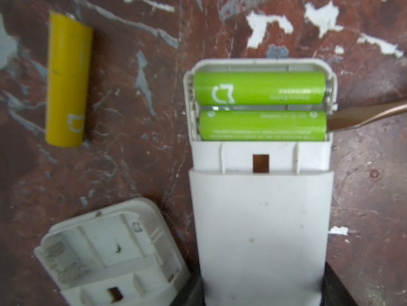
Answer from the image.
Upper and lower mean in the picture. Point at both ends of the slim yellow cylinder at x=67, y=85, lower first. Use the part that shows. x=64, y=146 and x=70, y=18
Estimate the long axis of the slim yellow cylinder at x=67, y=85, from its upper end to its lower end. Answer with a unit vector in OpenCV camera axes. [-0.25, 0.92, 0.31]
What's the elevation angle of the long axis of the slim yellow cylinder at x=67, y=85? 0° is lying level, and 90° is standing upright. 0°
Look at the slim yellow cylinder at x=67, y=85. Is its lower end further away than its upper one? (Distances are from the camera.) yes
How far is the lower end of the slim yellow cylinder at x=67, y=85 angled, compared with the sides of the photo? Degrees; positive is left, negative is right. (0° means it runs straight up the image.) 3
